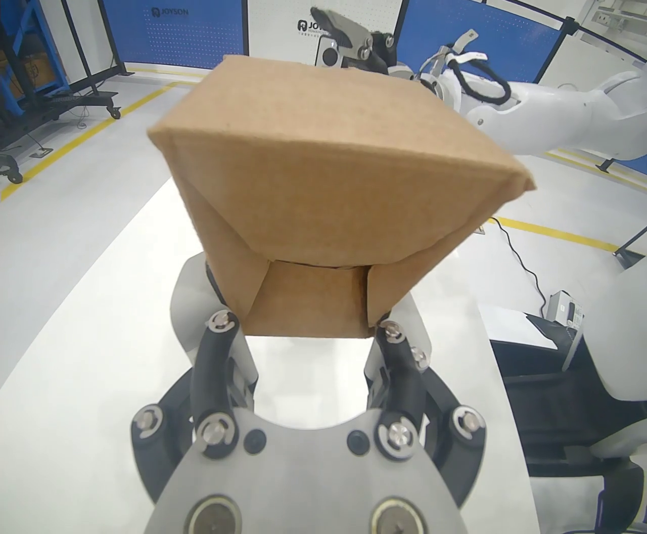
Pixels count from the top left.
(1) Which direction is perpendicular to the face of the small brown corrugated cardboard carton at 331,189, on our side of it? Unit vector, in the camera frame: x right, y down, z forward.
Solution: (0.02, 0.81, -0.58)
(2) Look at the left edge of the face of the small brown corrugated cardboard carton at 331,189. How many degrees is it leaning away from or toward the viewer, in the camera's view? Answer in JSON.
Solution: {"direction": "toward", "degrees": 4}
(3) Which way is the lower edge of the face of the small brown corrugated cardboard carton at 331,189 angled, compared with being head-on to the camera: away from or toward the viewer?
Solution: Away.
